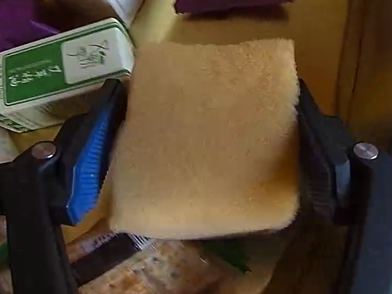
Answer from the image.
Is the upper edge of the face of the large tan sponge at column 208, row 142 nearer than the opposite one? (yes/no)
no

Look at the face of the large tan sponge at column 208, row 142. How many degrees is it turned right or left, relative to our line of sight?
1 degree left

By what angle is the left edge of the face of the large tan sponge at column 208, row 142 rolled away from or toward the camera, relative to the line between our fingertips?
2 degrees away

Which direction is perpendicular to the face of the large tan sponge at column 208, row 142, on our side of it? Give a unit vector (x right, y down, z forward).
(-0.05, -0.26, -0.97)

